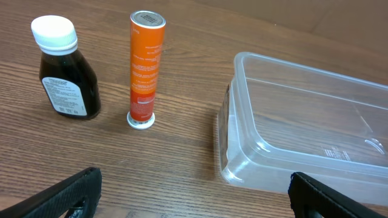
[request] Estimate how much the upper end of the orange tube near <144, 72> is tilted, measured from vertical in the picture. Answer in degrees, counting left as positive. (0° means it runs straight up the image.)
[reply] -5
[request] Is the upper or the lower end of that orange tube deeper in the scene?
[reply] Lower
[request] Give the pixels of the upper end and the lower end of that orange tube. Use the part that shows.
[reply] <149, 11> and <139, 128>
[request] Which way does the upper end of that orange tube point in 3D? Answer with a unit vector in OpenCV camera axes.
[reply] [0.25, -0.63, -0.74]
